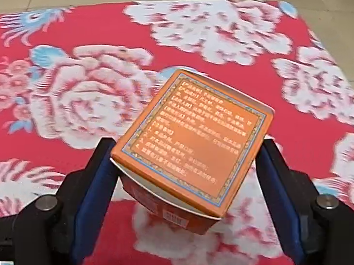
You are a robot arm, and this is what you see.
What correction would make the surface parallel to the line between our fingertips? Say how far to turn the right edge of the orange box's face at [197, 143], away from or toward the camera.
Turn it toward the camera by 4 deg
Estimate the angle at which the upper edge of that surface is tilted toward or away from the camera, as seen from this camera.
Away by 23 deg
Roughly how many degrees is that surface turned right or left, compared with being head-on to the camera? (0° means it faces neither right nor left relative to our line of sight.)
Right by 6 deg
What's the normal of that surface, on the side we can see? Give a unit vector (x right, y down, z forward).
[0.04, -0.43, -0.90]
